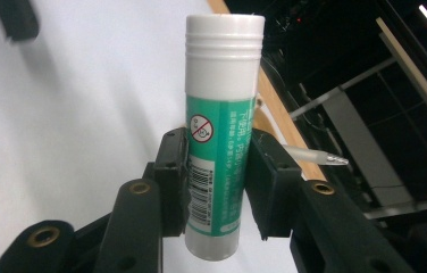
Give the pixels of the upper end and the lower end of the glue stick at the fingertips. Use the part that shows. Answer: 226,15 and 211,260
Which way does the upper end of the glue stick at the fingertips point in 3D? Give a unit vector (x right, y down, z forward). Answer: x=0.05, y=-0.94, z=-0.34
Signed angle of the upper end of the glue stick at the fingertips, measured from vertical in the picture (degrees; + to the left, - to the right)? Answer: -3
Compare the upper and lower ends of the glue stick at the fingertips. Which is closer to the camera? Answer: The upper end
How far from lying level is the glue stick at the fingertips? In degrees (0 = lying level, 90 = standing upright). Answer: 40 degrees
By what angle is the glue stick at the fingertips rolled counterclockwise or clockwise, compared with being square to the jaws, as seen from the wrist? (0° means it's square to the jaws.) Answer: Clockwise by 1 degree
